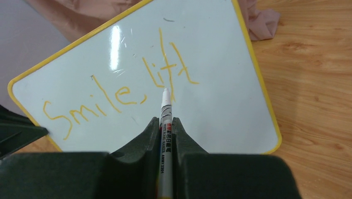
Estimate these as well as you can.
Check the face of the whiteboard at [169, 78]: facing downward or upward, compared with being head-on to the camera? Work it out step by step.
Normal (right, down, forward): (-0.05, 0.38, -0.92)
Result: Down
